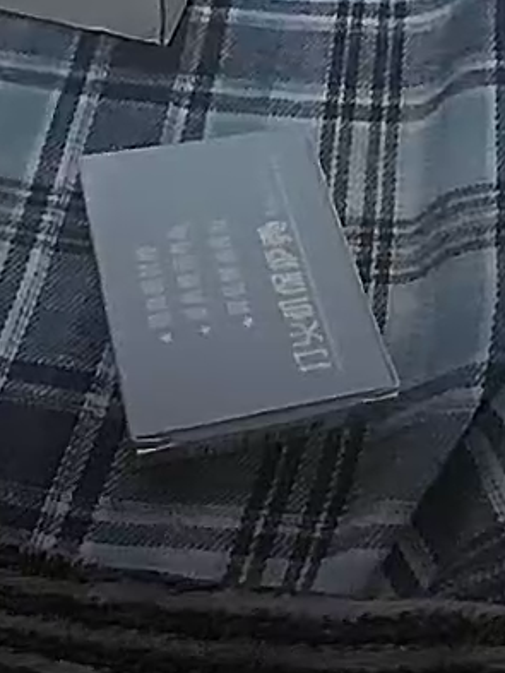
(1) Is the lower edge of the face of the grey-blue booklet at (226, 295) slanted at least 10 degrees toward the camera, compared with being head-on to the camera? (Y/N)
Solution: Y
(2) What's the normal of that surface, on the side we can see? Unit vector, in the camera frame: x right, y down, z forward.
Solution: (0.03, -0.39, -0.92)
